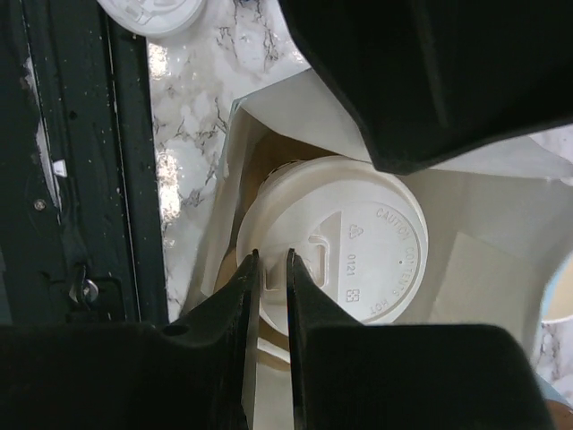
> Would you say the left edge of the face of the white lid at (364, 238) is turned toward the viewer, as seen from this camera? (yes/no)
yes
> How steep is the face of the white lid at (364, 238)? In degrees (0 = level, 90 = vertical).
3 degrees
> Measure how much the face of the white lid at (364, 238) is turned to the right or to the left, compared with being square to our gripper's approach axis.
12 degrees to the right
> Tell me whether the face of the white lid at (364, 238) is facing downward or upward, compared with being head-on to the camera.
downward
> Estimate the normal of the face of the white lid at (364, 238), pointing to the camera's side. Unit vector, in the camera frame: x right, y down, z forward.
x=0.17, y=0.27, z=-0.95
